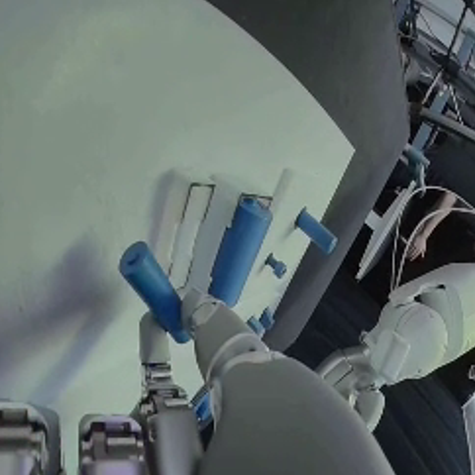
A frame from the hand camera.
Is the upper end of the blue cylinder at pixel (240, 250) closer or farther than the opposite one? closer
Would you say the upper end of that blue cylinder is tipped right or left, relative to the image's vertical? right
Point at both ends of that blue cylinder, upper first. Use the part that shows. (261, 199) and (219, 300)
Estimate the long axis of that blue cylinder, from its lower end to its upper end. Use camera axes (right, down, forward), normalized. (0.42, -0.84, -0.35)
